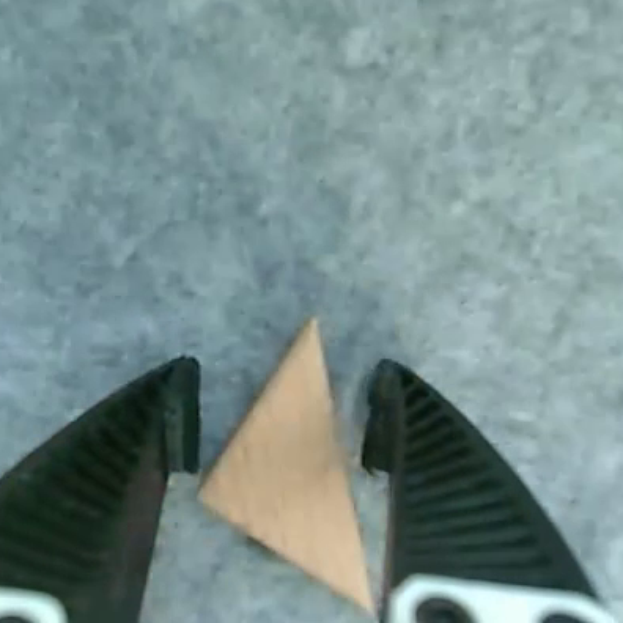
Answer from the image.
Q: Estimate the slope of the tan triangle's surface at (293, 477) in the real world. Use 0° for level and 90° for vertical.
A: 1°
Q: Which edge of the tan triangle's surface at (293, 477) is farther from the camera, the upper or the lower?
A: lower
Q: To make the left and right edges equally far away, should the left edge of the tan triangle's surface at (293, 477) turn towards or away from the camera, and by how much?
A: turn it away from the camera by 4°
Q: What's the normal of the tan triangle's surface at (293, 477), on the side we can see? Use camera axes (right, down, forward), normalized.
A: [0.09, 0.10, -0.99]
